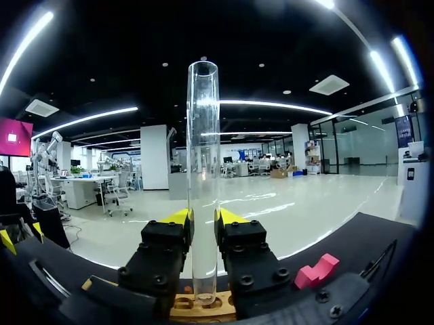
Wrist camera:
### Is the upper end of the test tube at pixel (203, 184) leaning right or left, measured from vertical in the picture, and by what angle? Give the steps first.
Ends: upper (202, 60); lower (207, 305)
Result: left by 1°

